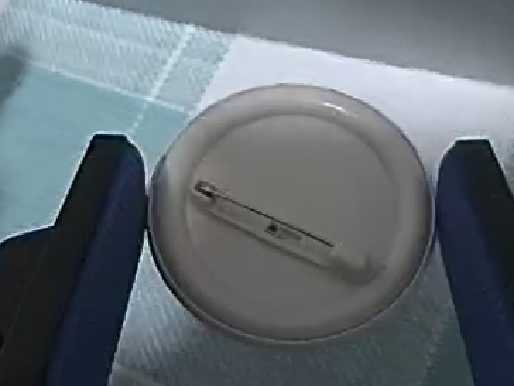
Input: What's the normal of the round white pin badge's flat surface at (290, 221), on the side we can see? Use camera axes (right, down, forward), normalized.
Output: x=-0.05, y=-0.27, z=-0.96
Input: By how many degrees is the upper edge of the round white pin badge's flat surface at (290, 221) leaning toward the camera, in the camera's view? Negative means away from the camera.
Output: -14
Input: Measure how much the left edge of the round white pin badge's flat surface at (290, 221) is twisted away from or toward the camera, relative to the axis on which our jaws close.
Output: Away by 1°
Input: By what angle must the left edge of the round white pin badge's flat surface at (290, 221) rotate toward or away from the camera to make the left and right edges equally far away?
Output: Turn it toward the camera by 1°
